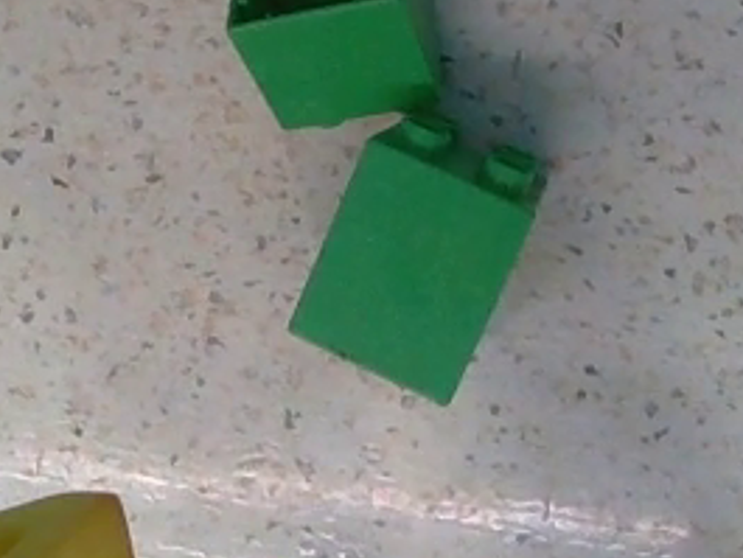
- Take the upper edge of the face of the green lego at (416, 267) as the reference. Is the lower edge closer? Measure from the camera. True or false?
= False.
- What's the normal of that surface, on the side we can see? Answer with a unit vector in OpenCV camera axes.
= x=-0.21, y=0.24, z=-0.95
